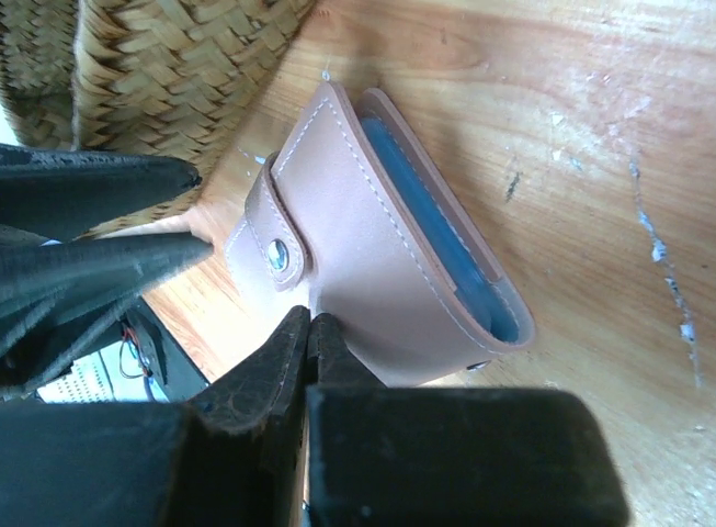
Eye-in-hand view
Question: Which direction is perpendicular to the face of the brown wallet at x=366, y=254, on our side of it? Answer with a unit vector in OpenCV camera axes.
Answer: [-0.71, 0.27, -0.65]

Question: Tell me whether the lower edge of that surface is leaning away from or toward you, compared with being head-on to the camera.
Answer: Away from me.

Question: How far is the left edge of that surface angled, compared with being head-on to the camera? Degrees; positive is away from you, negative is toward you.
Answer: 46

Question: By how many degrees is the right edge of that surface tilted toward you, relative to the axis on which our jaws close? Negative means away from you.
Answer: 48

